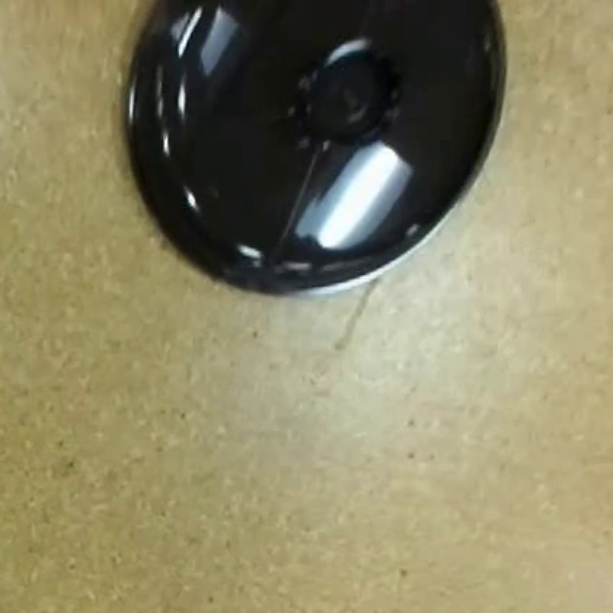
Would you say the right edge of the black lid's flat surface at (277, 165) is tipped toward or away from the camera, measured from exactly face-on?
away from the camera
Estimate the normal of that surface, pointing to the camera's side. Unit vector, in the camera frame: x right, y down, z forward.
x=0.32, y=0.13, z=-0.94
